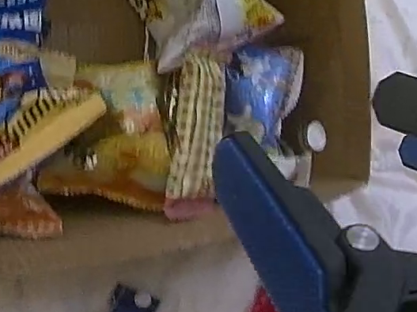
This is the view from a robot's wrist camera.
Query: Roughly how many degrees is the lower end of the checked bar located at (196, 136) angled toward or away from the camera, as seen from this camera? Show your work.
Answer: Ends: lower (185, 218); upper (202, 53)
Axis, upper to lower (right, down, forward): x=-0.08, y=1.00, z=-0.01
Result: toward by 3°
